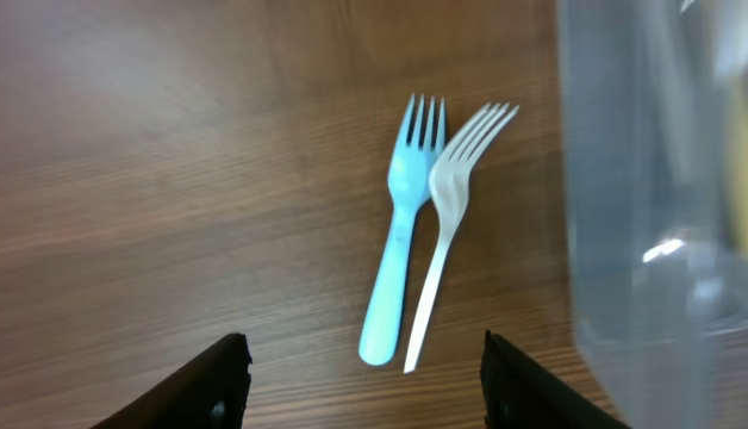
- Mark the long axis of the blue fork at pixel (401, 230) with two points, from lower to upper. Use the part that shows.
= (374, 365) and (427, 96)
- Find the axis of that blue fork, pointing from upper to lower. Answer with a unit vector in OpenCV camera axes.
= [-0.15, 0.91, 0.38]
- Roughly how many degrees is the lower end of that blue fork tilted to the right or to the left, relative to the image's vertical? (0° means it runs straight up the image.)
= 11 degrees left
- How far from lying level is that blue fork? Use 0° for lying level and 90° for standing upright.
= 2 degrees
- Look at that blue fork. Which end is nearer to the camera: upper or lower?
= upper
